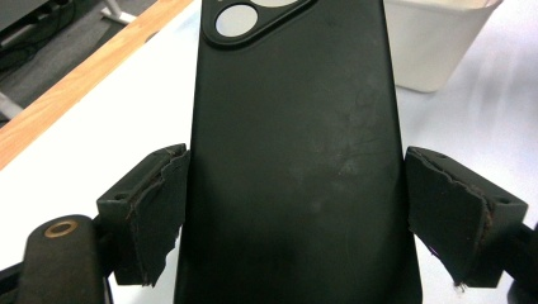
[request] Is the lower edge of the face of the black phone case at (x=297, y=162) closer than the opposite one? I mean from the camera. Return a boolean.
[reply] true
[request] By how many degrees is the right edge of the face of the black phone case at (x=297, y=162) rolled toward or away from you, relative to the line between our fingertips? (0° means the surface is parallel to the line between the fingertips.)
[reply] 6° toward me
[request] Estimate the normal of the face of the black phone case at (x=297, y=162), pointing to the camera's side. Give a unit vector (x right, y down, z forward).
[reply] x=-0.10, y=-0.26, z=-0.96
